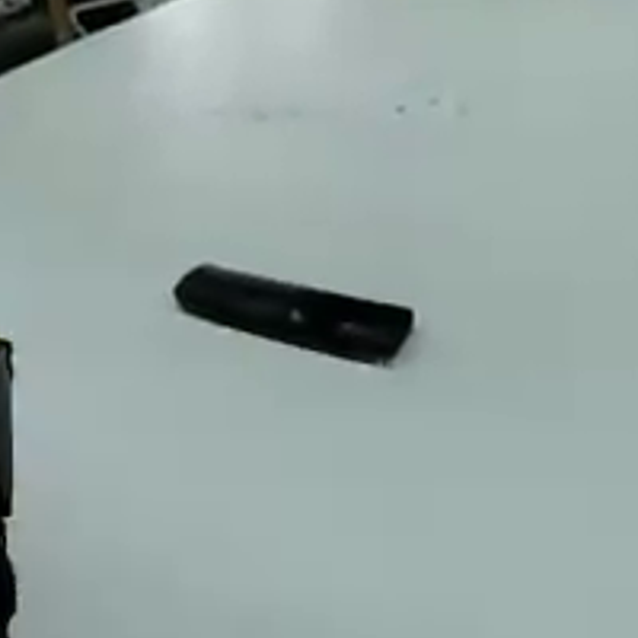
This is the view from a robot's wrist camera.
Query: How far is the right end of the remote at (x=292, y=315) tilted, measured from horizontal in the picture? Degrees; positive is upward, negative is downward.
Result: -14
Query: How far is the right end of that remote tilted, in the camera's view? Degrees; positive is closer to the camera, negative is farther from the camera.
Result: 30
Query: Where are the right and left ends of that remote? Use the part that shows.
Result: (x=410, y=341) and (x=175, y=282)
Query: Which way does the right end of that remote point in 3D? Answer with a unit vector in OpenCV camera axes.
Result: [0.87, 0.21, -0.45]
